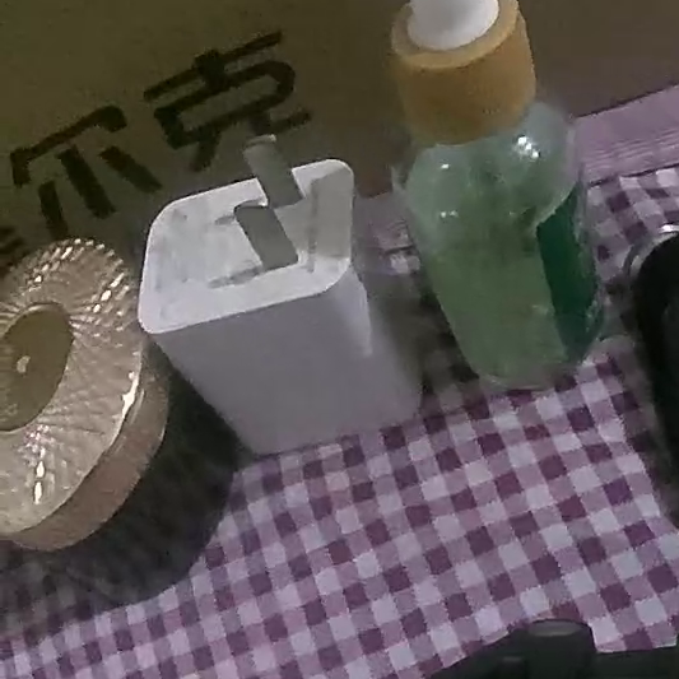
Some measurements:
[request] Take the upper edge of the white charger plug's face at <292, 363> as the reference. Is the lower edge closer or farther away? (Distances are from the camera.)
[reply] farther away
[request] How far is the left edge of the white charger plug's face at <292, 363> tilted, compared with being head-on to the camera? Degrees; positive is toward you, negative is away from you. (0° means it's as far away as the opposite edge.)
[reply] 1
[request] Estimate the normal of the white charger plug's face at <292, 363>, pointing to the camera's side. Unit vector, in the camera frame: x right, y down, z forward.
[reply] [0.03, 0.82, -0.57]
